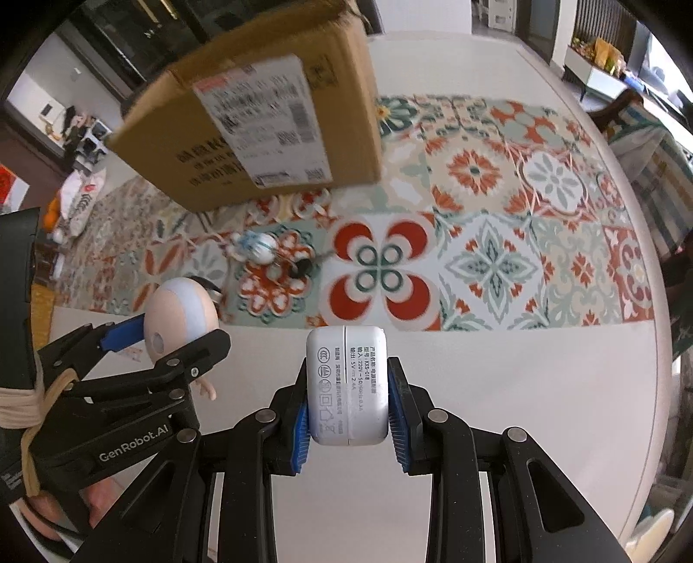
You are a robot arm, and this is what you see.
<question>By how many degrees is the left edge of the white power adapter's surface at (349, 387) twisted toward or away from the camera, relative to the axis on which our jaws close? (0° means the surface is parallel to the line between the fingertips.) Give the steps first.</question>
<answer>Normal (right, down, forward): (-0.03, -0.29, -0.96)
Line between the fingertips: (1.00, 0.00, -0.01)
Result: Away by 1 deg</answer>
